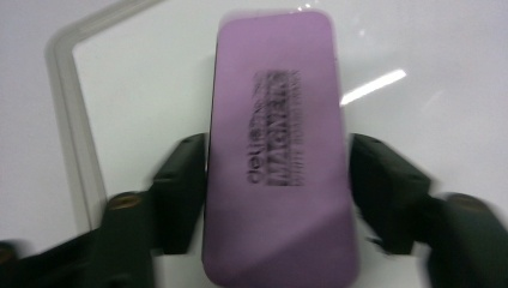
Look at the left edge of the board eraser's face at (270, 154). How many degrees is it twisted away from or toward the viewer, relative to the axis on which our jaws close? 2 deg away from the viewer.
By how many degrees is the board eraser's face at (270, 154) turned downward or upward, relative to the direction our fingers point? 32 deg upward.
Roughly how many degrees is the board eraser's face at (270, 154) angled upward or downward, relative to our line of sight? 12 deg upward.
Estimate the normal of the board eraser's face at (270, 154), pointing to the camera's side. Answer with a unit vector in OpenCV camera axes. [-0.03, -0.24, -0.97]
